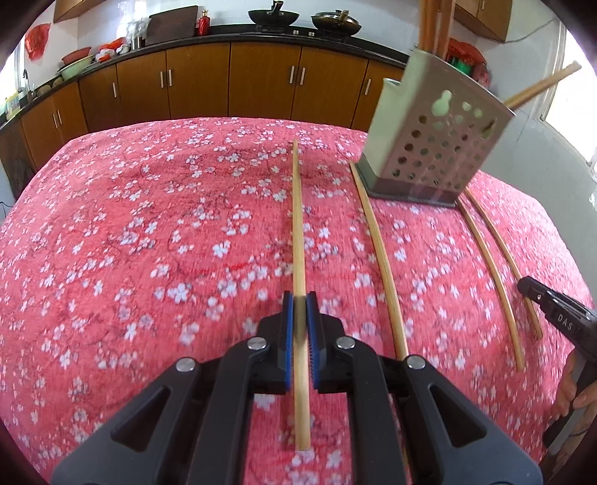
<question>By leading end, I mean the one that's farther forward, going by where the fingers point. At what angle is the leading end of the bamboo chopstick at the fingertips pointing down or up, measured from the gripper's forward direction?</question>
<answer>up by 37 degrees</answer>
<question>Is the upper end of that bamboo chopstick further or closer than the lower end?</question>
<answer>further</answer>
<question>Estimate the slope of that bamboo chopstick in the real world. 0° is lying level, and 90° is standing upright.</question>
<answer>1 degree</answer>
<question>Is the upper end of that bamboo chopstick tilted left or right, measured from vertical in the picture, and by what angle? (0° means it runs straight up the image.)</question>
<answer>left by 1 degree</answer>
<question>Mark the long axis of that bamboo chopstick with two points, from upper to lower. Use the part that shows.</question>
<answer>(x=295, y=139) and (x=302, y=451)</answer>
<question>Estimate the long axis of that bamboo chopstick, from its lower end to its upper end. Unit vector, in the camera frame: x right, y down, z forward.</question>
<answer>[-0.02, -0.79, 0.61]</answer>
